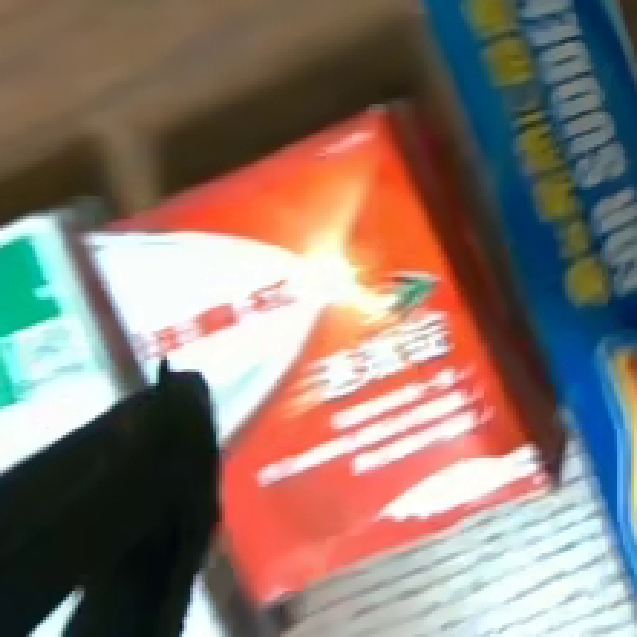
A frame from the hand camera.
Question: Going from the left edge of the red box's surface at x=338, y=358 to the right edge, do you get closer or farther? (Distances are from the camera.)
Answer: closer

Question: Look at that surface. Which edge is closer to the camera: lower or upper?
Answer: the upper edge

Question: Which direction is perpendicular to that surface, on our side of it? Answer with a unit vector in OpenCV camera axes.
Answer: [-0.33, 0.28, -0.90]

